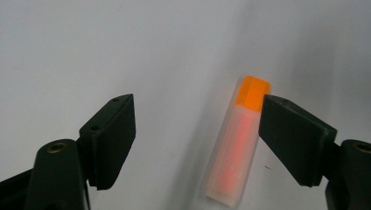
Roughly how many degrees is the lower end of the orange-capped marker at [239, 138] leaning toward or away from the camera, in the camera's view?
toward the camera by 13°
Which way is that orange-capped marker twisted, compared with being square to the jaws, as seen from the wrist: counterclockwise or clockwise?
clockwise
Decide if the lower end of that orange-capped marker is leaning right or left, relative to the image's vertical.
left
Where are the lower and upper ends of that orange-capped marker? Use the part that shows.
[222, 203] and [255, 77]
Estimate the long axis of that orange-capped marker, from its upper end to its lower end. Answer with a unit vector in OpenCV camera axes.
x=-0.33, y=0.90, z=-0.29
